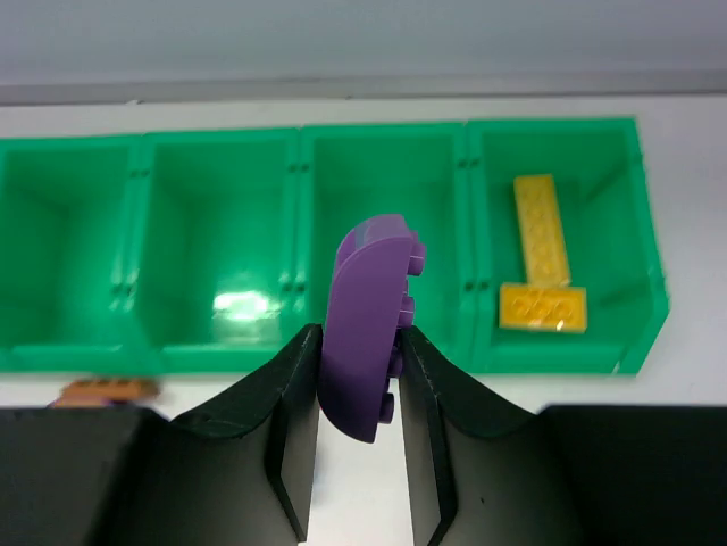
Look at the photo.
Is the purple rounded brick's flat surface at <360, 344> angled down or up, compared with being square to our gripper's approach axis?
up

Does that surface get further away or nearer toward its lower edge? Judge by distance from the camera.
further away

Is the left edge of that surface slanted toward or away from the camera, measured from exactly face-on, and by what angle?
away by 5°

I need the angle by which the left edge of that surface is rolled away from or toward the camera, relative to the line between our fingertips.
away by 3°

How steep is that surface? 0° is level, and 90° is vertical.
28°

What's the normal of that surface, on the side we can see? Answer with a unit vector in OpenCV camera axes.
x=-0.07, y=0.22, z=-0.97

